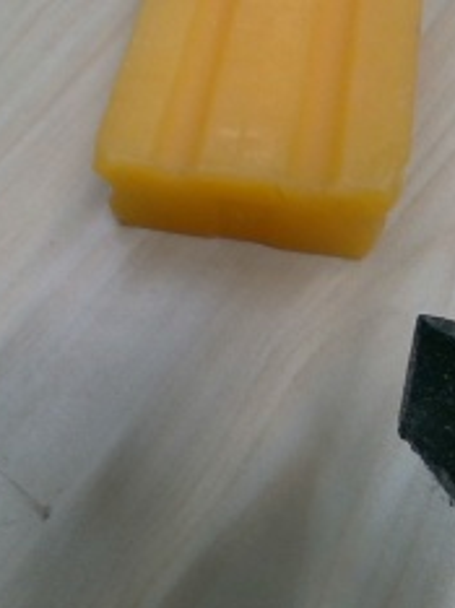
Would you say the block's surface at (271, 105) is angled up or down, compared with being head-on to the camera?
up
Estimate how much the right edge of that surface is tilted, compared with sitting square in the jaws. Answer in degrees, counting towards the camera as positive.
8
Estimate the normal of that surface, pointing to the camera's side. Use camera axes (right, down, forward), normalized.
[0.01, -0.37, -0.93]
